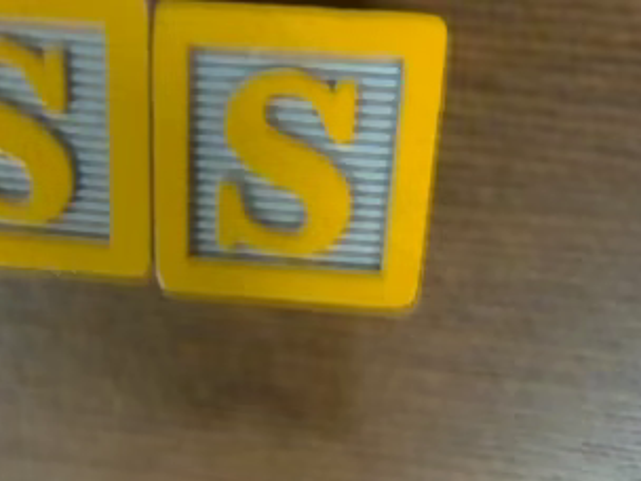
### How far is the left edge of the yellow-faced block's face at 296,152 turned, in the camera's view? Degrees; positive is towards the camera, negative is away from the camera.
-3

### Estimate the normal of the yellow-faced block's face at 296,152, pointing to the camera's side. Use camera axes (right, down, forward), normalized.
x=-0.03, y=0.19, z=-0.98

